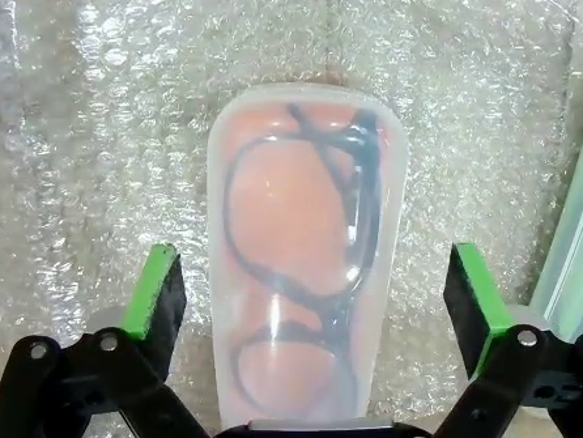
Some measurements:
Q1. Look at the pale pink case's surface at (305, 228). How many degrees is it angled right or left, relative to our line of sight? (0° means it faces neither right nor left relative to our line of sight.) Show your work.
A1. Normal (right, down, forward): [0.01, 0.45, -0.89]
Result: right by 2 degrees

